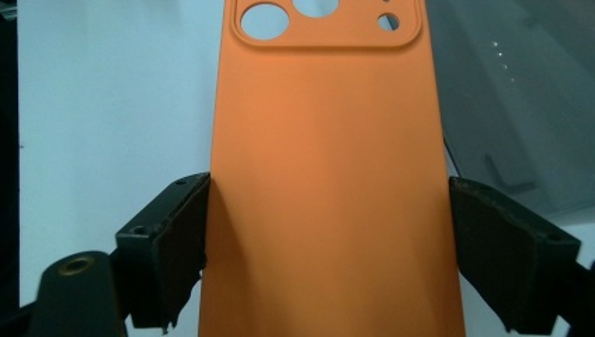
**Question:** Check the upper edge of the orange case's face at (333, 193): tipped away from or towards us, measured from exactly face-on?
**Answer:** away

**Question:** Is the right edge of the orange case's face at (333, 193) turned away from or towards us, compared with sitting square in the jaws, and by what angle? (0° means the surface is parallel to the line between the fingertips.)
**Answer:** towards by 1°

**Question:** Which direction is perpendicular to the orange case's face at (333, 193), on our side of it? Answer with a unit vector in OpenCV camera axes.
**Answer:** (0.00, -0.24, -0.97)

